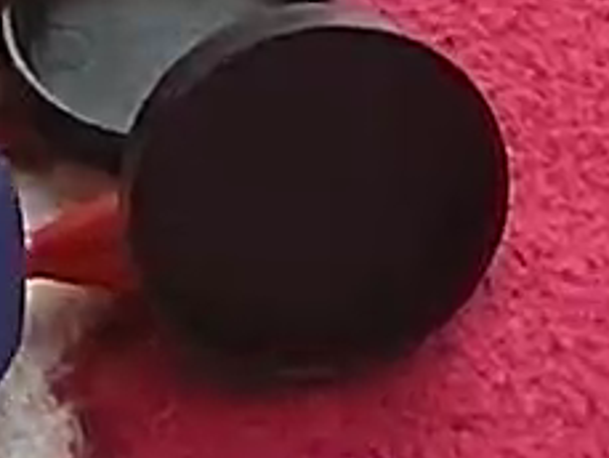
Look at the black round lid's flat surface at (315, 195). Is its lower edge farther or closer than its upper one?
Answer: farther
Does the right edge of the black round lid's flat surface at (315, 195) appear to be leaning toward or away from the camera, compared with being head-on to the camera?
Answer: away
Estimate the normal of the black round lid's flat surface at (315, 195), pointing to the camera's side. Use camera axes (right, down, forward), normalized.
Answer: (0.20, 0.48, -0.85)
